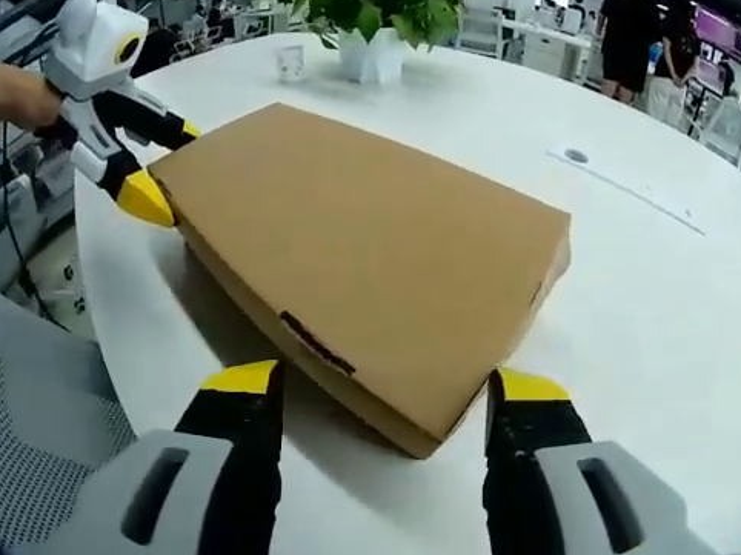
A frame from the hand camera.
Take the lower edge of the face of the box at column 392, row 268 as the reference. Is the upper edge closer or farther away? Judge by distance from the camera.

farther away

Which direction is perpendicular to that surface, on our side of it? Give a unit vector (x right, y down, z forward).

x=-0.07, y=-0.64, z=-0.76

